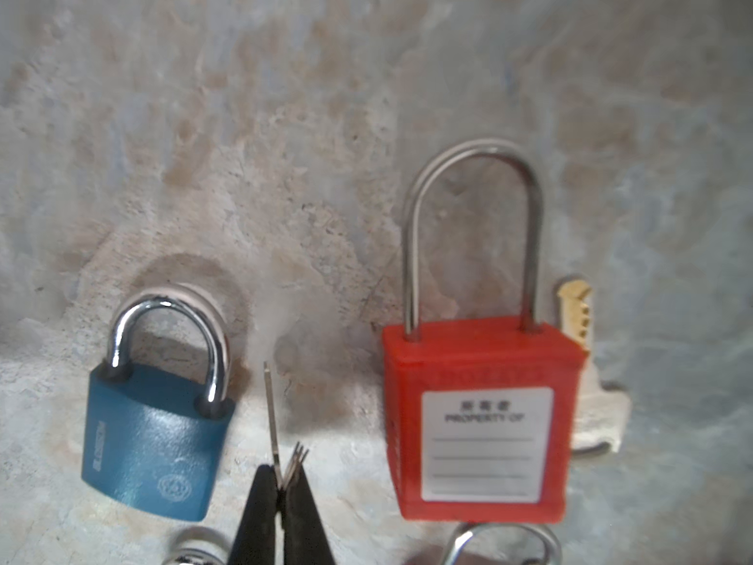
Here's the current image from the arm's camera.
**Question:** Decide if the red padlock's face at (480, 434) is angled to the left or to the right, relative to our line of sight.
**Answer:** right

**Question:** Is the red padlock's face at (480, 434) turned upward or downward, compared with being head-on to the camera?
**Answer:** down

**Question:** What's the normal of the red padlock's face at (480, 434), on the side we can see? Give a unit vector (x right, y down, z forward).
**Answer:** (0.15, 0.27, -0.95)

